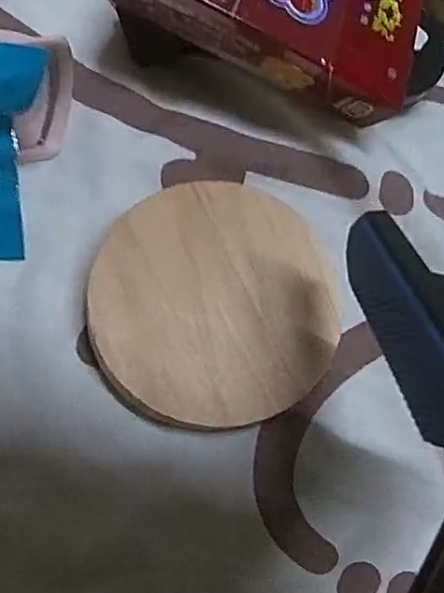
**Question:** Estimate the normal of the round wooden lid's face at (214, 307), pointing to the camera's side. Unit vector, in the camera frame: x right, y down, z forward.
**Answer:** x=0.21, y=-0.24, z=-0.95

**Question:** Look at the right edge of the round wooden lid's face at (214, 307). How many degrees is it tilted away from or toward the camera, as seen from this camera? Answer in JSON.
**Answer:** {"direction": "away", "degrees": 12}

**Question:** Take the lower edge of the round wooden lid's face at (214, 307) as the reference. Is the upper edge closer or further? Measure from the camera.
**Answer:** Further.

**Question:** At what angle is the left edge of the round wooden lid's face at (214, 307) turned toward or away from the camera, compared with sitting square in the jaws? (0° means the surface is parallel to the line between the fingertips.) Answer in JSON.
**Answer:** {"direction": "toward", "degrees": 5}

